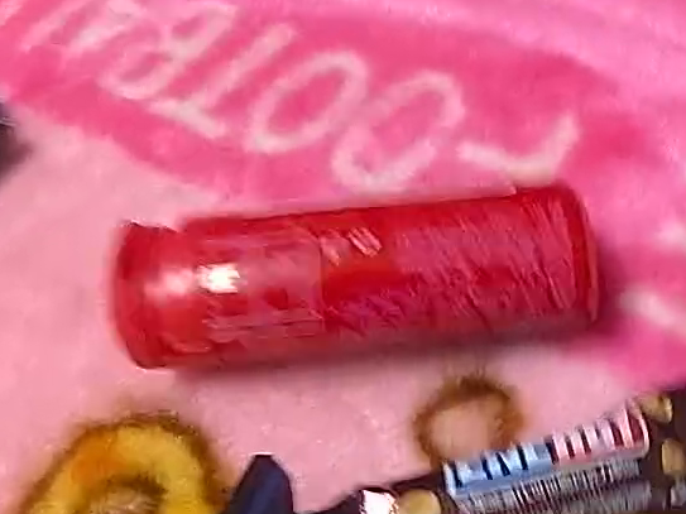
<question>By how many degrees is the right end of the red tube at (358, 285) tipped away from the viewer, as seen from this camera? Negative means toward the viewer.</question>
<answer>-4</answer>
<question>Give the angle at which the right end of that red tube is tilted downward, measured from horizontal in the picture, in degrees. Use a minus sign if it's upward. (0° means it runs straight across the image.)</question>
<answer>-6</answer>
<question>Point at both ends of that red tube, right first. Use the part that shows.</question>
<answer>(607, 260) and (111, 310)</answer>
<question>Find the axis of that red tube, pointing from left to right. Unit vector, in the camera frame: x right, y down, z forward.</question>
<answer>[0.99, -0.10, -0.07]</answer>
